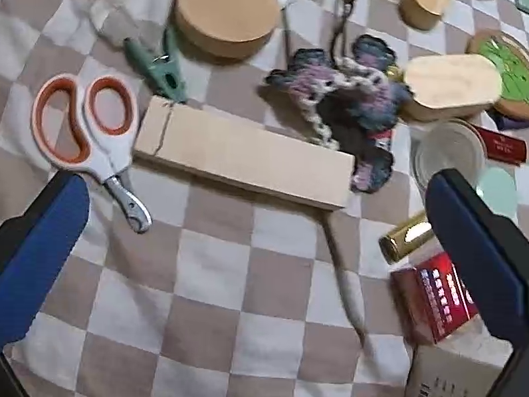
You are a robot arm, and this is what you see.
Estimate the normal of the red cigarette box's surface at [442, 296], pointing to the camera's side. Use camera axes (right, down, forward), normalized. [0.26, -0.14, -0.96]
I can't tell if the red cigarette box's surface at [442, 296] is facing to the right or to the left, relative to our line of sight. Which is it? right
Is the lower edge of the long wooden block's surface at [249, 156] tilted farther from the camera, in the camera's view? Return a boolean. false
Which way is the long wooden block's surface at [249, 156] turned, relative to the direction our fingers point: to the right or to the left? right
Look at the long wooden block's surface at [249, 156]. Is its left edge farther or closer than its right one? closer
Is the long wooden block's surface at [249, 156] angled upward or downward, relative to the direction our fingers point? up
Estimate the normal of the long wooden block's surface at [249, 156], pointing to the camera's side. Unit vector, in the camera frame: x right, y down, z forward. [0.27, -0.13, -0.96]
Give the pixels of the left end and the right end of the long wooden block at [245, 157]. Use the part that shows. [141, 122] and [350, 187]
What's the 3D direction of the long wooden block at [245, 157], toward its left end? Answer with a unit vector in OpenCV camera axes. [-0.94, -0.27, -0.23]
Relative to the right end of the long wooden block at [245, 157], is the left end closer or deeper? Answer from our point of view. closer
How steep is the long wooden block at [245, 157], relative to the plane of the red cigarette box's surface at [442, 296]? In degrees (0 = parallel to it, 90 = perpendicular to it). 1 deg
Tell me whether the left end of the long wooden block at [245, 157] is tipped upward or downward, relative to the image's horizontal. up
